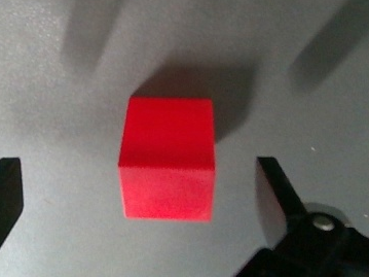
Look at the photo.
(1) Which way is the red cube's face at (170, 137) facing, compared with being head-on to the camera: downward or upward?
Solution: up
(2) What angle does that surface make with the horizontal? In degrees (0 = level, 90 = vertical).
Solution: 89 deg
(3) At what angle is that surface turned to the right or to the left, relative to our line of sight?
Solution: 0 deg
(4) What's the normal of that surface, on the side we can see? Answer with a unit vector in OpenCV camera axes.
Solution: x=0.03, y=-0.65, z=-0.76
